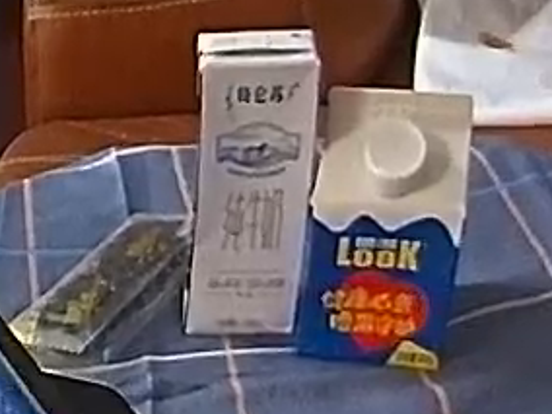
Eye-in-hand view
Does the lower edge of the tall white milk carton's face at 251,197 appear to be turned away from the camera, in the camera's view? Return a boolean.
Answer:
True
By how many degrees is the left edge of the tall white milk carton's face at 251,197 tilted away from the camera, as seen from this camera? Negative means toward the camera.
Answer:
-3
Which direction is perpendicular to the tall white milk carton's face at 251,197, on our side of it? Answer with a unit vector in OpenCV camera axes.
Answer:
(0.07, 0.46, -0.89)
